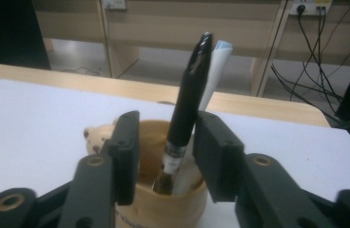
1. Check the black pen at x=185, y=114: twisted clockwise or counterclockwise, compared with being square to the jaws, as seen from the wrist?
CW.
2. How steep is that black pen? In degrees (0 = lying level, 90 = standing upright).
77 degrees.
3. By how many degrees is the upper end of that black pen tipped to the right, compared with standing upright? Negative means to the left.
10
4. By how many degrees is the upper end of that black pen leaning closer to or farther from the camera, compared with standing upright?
Farther by 9 degrees.
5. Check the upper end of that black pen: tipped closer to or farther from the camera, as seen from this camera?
Closer.
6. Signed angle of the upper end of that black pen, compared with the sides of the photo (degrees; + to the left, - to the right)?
-16
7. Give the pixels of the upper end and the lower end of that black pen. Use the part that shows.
x=208, y=32 and x=162, y=194
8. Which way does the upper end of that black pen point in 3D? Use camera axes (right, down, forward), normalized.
(0.23, -0.88, -0.43)
